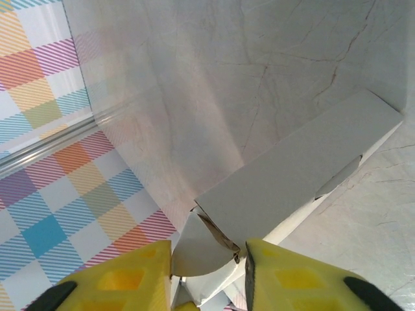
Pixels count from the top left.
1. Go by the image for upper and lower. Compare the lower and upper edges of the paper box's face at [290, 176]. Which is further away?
Upper.
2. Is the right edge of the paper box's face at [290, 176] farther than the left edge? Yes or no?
Yes.
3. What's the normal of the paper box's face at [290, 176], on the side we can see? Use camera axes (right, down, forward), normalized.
(0.09, -0.55, -0.83)
